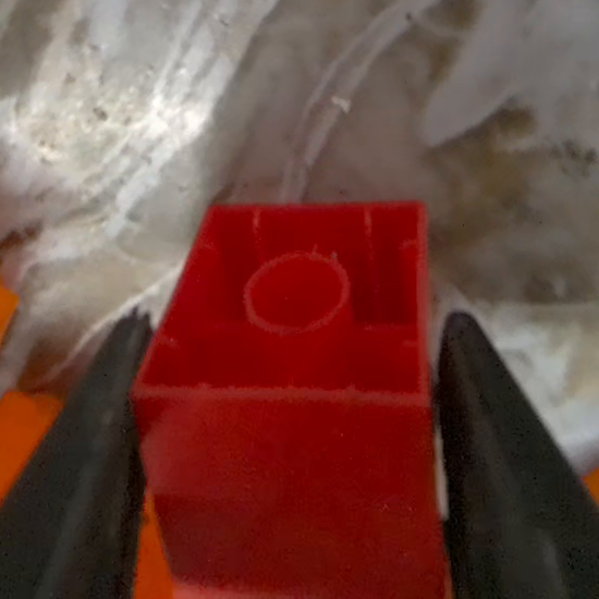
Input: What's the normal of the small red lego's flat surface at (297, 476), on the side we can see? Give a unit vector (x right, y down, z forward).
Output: x=-0.14, y=0.65, z=-0.75
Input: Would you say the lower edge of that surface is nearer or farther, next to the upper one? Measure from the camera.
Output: farther
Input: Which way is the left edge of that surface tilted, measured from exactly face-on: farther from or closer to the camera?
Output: farther
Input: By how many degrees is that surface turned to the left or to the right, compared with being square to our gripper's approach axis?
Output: left by 9 deg
